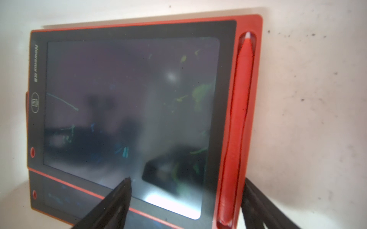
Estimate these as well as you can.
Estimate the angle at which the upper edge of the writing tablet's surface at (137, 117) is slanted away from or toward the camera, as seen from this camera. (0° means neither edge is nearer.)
5° toward.
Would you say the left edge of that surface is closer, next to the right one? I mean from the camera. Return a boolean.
False
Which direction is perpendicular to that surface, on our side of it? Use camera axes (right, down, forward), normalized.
[-0.27, 0.06, -0.96]
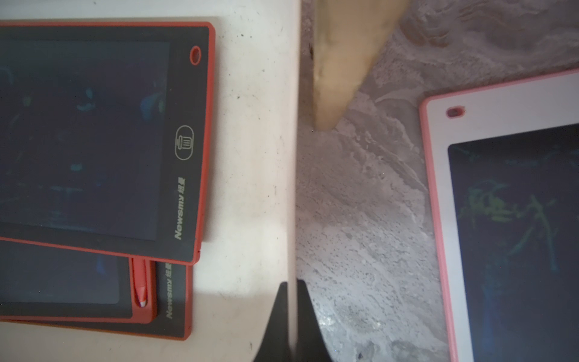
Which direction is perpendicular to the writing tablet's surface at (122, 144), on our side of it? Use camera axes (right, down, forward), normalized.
[-0.12, 0.02, -0.99]
